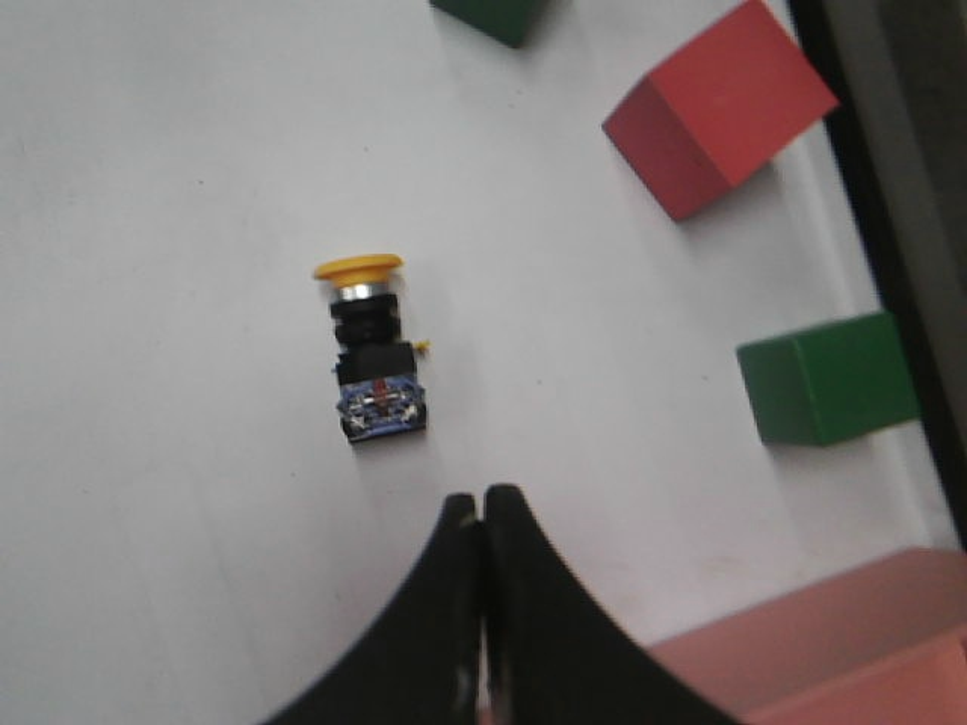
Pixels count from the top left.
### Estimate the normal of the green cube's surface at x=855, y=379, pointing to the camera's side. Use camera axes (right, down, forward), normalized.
x=0.11, y=-0.03, z=-0.99

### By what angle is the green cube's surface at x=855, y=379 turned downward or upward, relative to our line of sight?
Upward by 1 degree

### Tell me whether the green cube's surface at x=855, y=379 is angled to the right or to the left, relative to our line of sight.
To the right

